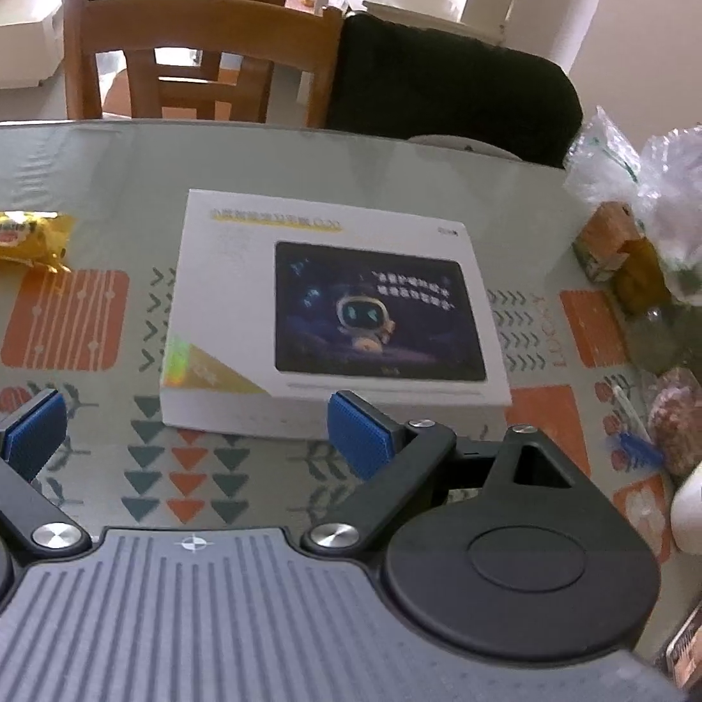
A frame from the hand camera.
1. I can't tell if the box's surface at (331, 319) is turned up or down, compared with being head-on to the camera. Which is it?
up
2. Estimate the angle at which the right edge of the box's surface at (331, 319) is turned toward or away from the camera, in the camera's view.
18° away
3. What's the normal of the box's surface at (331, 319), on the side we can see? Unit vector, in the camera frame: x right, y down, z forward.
(0.30, -0.47, -0.83)
